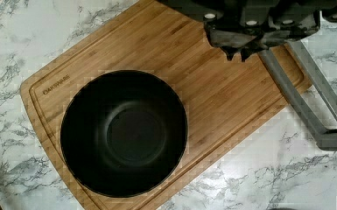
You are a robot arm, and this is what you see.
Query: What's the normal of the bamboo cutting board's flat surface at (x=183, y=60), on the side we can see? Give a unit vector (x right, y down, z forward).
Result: (-0.11, -0.21, -0.97)
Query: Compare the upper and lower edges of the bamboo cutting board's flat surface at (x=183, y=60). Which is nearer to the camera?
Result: The lower edge
